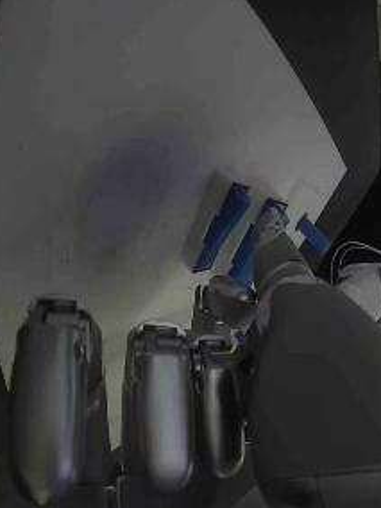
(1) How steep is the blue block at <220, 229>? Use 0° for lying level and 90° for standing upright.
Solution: 5°
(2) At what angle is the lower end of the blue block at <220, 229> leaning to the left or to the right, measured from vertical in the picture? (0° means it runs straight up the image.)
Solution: 28° left
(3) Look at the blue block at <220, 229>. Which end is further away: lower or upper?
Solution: lower
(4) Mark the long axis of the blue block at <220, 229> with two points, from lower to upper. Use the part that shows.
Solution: <197, 274> and <245, 184>
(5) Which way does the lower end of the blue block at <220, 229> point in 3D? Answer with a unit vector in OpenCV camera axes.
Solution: x=-0.44, y=0.75, z=0.50
